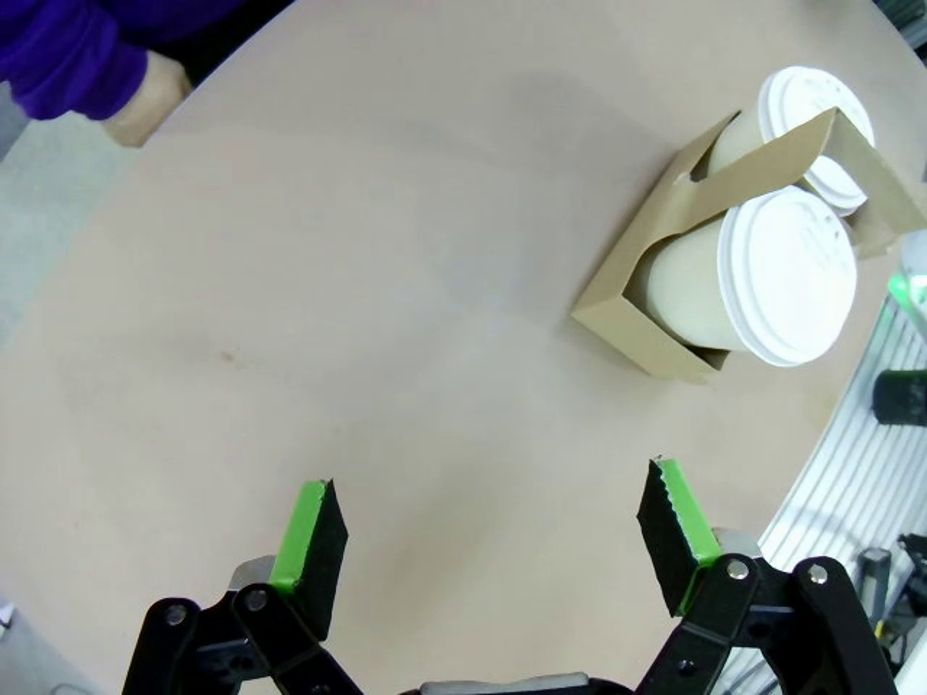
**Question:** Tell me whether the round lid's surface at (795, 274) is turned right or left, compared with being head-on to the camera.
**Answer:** right

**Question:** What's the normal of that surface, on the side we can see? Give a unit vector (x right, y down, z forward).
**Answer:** x=0.08, y=-0.03, z=-1.00

